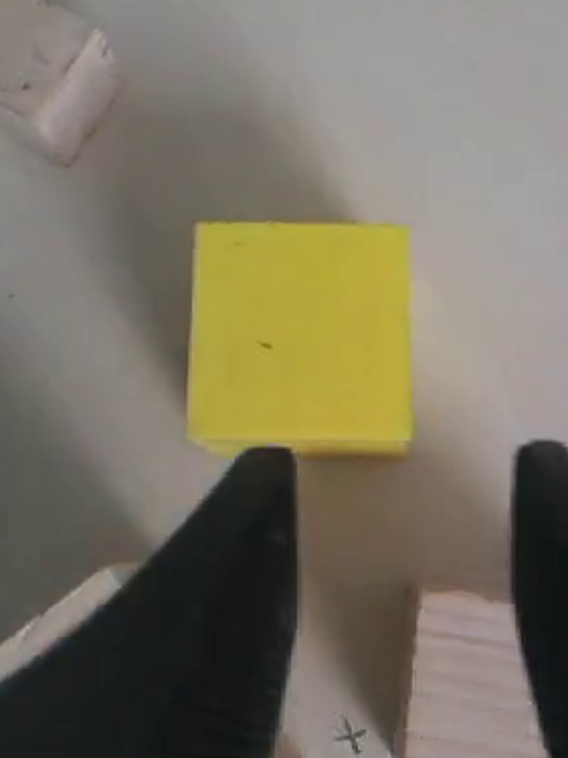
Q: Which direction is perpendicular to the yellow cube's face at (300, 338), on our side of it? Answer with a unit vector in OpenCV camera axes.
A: x=-0.10, y=-0.18, z=-0.98
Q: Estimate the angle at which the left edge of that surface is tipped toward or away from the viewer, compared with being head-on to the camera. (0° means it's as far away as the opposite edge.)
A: 5° away
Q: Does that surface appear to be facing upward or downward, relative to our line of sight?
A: up
